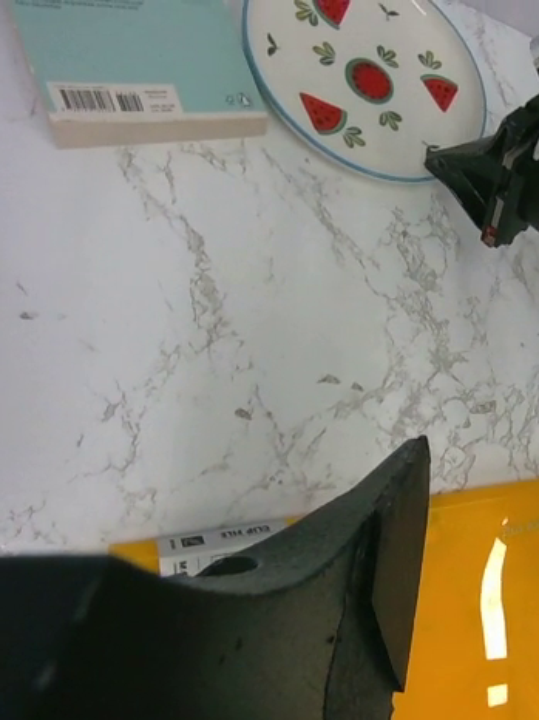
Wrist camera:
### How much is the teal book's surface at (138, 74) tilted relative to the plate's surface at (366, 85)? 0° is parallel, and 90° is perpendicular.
1°

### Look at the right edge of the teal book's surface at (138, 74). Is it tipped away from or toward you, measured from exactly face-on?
Away

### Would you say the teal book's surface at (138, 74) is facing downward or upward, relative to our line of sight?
Up

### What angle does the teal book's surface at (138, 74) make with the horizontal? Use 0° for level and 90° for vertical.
1°

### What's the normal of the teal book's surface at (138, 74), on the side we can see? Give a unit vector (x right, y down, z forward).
(0.24, -0.26, -0.94)

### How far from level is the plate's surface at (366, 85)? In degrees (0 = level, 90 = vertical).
1°

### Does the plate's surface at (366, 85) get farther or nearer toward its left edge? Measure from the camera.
Nearer

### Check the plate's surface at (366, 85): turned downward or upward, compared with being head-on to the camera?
Up

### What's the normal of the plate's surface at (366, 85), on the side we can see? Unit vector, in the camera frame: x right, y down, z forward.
(0.24, -0.25, -0.94)

